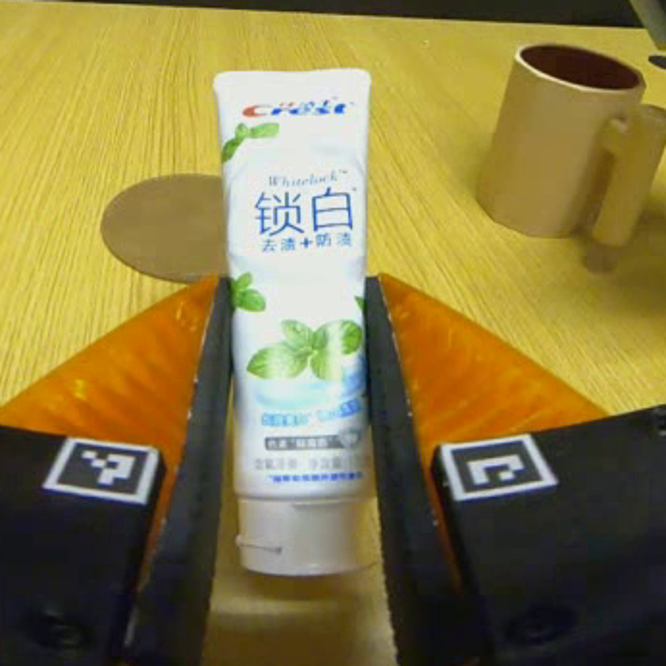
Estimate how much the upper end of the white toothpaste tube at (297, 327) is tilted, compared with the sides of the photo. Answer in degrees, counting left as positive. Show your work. Ends: upper (289, 70); lower (308, 574)
Result: 2
